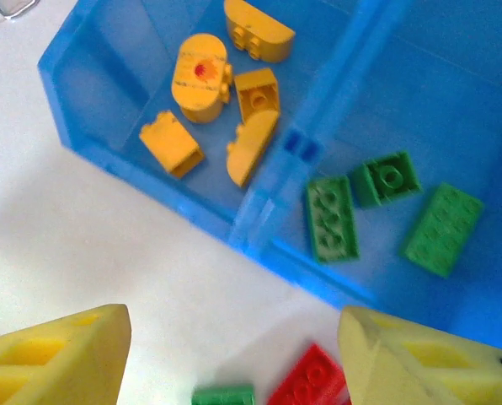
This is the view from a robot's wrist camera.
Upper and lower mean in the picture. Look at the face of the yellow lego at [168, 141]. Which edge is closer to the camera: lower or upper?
the lower edge
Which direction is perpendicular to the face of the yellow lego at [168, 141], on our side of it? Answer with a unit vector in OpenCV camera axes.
[0.00, -0.13, -0.99]
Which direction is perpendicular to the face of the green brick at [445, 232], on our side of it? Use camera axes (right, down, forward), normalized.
[-0.03, -0.10, -0.99]
